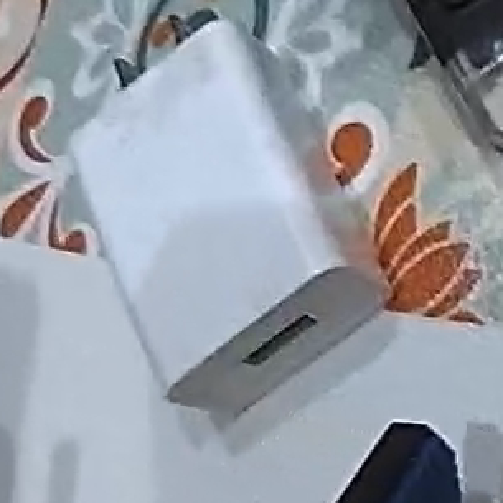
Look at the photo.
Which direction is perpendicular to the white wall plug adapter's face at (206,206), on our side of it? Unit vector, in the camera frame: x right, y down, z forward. x=-0.50, y=-0.23, z=-0.83
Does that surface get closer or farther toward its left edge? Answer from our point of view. Farther.
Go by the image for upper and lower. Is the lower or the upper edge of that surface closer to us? Lower.
